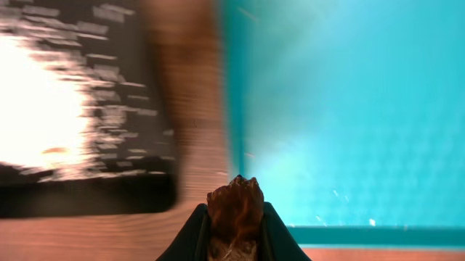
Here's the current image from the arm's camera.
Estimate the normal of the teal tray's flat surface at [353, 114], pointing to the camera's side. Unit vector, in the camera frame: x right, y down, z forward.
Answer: (-0.06, 0.45, -0.89)
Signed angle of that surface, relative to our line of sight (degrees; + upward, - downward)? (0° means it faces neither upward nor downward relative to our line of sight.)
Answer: -25
